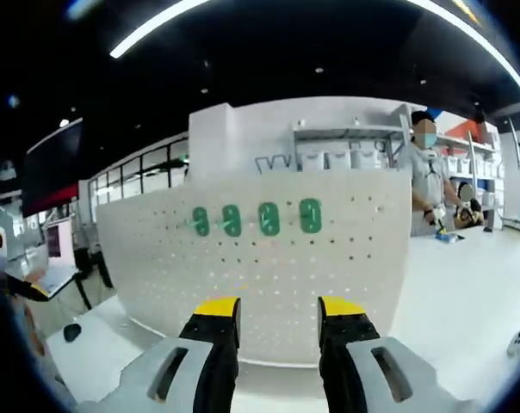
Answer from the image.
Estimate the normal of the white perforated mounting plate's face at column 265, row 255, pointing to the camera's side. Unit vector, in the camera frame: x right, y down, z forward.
(-0.26, 0.12, -0.96)

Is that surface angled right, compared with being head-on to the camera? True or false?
False

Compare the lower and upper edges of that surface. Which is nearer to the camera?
The upper edge

